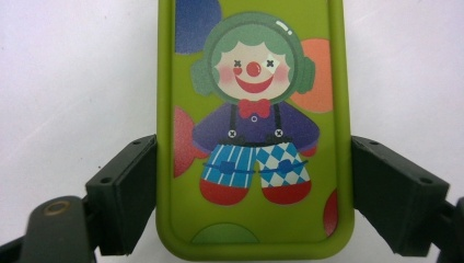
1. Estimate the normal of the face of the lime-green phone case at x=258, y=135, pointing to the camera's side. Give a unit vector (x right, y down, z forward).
x=0.01, y=-0.07, z=-1.00
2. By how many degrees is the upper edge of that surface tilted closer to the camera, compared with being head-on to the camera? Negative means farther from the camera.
-3
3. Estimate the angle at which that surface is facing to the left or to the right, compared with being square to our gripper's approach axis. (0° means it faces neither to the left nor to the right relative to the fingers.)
0 degrees.
